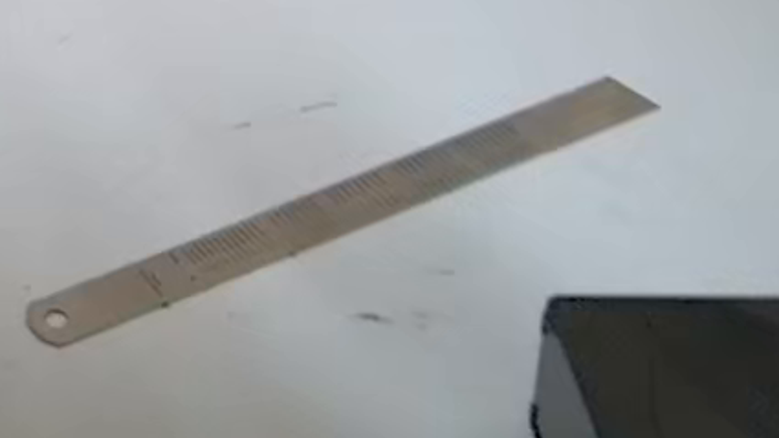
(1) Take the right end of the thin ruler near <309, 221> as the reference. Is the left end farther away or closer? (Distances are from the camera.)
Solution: closer
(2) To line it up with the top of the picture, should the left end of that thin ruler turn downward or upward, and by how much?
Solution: turn it up by 22°
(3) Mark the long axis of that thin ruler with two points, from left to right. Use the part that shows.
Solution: <30, 332> and <642, 87>
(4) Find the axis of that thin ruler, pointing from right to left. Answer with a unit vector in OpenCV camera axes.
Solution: x=-0.78, y=0.37, z=-0.51
